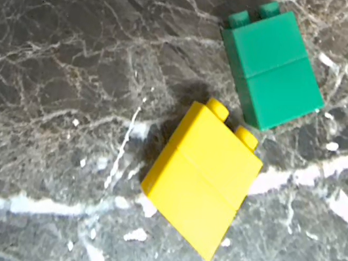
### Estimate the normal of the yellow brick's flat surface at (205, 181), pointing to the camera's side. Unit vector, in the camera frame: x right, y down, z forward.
[0.23, 0.15, -0.96]

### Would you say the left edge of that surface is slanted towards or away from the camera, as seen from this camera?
towards

